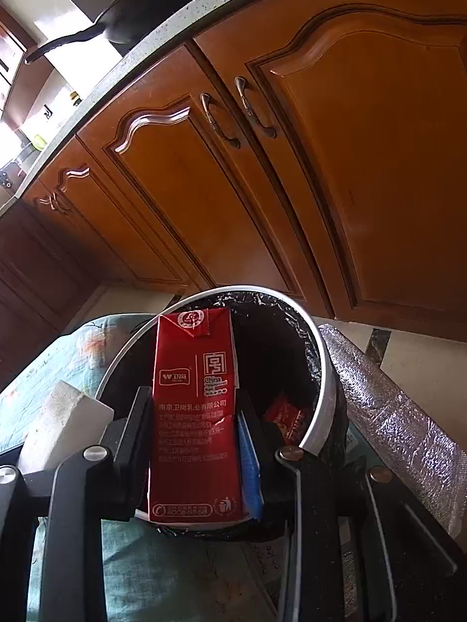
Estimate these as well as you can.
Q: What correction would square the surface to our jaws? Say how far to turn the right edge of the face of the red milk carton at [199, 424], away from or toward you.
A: turn it 7° away from me
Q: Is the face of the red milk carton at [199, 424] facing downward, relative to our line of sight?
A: no
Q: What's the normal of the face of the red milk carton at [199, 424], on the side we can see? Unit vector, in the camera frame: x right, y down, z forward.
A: x=0.00, y=-0.55, z=-0.84
